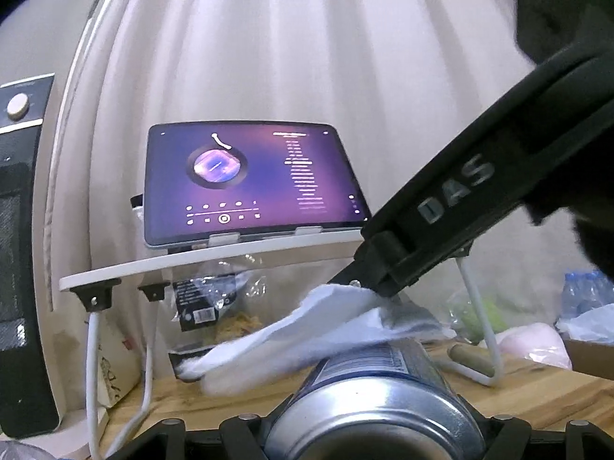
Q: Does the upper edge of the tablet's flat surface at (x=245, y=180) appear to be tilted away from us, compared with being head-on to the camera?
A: yes
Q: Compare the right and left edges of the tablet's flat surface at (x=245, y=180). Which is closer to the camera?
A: left
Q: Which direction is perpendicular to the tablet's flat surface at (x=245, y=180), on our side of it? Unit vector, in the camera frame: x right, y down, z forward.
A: [0.28, -0.57, -0.77]
